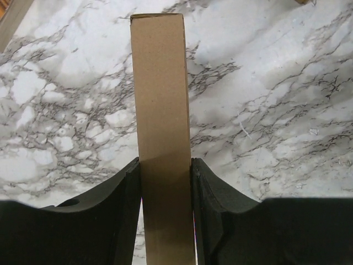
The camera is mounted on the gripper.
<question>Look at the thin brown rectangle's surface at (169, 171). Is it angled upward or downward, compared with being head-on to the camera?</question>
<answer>Down</answer>
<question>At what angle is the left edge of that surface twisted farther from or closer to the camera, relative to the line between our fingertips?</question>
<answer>0 degrees</answer>
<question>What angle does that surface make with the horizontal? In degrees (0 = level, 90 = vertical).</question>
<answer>10 degrees</answer>
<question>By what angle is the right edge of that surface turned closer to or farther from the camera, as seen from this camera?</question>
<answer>Closer by 2 degrees</answer>
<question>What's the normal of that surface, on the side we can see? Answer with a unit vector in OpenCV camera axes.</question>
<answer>x=0.00, y=0.10, z=-0.99</answer>
